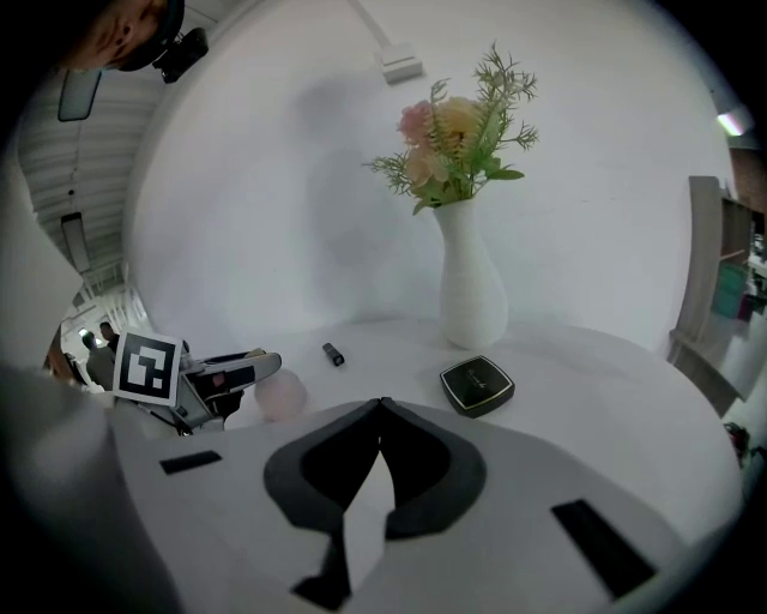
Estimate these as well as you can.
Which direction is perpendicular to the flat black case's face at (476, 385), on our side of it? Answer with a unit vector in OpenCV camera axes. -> x=-0.31, y=-0.88, z=-0.35
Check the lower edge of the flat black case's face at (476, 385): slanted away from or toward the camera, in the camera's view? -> Toward
